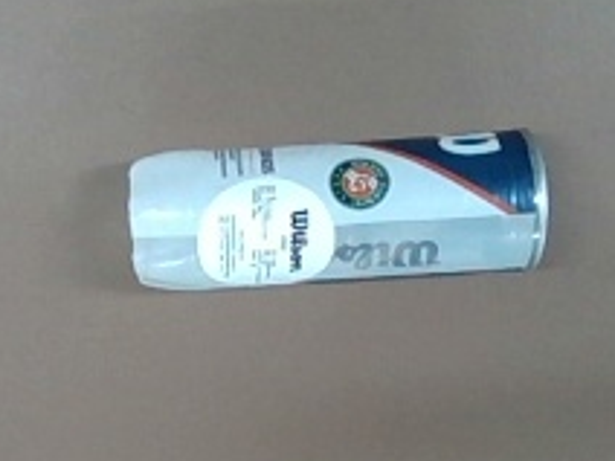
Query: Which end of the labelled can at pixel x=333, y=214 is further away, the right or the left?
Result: Right.
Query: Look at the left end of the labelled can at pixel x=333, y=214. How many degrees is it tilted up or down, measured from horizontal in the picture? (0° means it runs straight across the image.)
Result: Down by 2°.
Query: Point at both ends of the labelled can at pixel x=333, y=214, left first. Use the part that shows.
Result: x=129, y=219 and x=547, y=208
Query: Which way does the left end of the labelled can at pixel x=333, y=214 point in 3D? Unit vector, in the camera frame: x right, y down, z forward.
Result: [-0.99, 0.02, -0.12]
